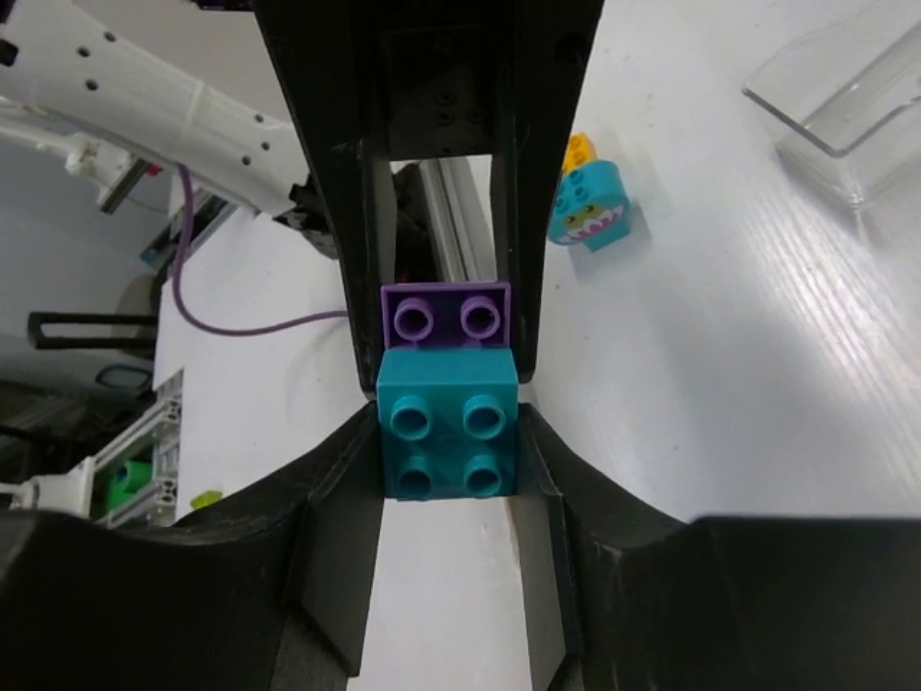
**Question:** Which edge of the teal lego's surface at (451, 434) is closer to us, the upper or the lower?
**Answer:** the upper edge

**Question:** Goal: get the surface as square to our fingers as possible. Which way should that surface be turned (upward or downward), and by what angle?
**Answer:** turn it 30° downward

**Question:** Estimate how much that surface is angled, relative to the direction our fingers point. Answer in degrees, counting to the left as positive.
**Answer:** -4

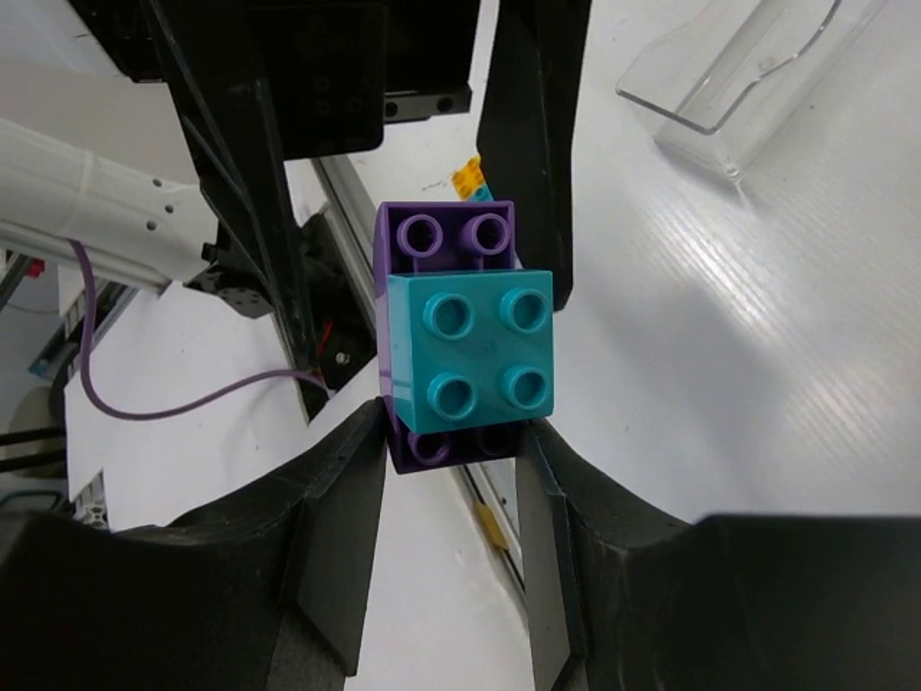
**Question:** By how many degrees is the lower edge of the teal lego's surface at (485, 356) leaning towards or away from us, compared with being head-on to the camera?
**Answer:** 6° away from us

